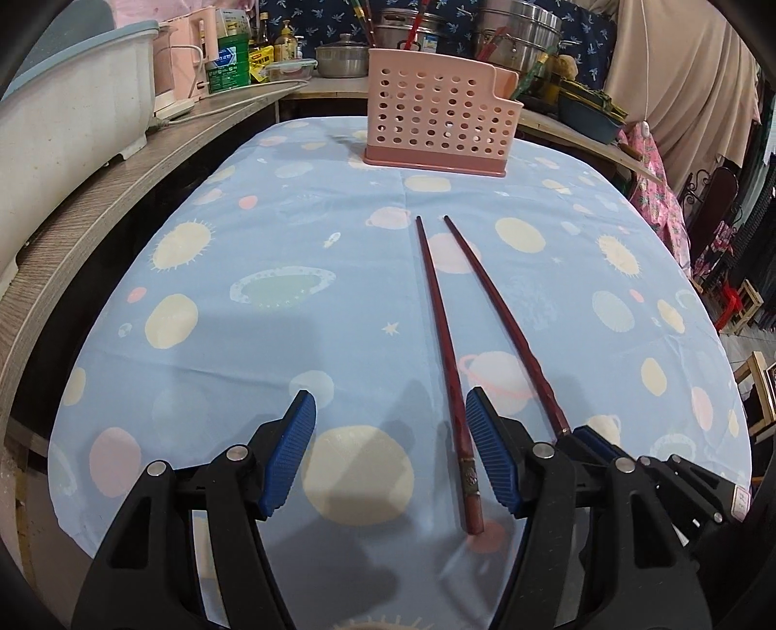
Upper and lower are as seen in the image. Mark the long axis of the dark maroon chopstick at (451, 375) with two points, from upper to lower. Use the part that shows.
(417, 216) and (475, 534)

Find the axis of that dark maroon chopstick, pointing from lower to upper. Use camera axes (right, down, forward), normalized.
x=-0.06, y=-0.79, z=0.61

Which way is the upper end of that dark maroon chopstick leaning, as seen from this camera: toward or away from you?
Away from me

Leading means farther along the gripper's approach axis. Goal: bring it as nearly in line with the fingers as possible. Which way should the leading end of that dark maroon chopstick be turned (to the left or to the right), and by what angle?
Turn it to the right by 4°

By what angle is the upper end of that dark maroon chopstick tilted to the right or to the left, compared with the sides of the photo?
To the left by 10°

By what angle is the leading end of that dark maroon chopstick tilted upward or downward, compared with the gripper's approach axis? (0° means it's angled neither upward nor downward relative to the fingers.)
Upward by 37°

